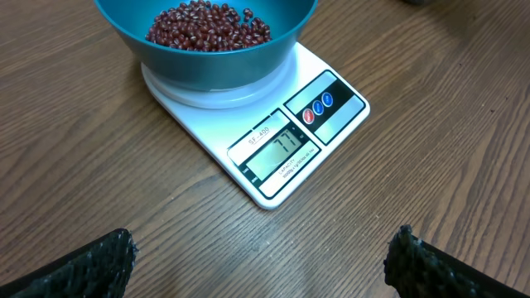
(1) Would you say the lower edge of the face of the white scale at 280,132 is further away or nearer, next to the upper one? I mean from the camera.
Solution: Nearer
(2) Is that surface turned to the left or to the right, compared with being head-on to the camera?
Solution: To the right
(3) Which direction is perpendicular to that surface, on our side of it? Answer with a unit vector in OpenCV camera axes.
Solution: (0.15, -0.37, -0.92)
